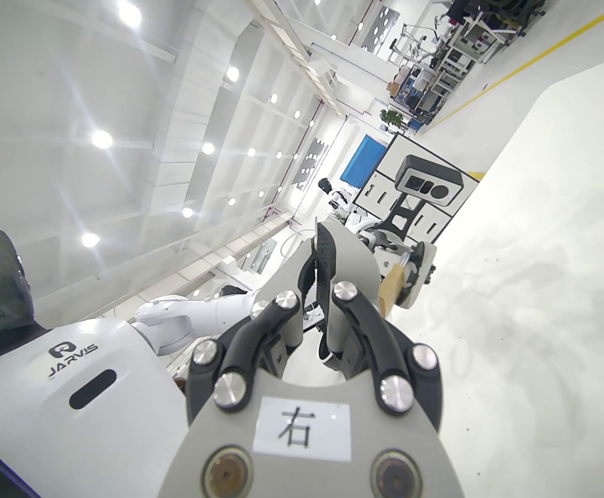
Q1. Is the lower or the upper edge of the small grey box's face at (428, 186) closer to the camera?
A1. The upper edge.

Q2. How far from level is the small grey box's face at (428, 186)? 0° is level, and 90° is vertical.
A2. 87 degrees.

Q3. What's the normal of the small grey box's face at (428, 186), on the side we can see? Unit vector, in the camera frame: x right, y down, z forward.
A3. (-0.37, 0.67, -0.64)

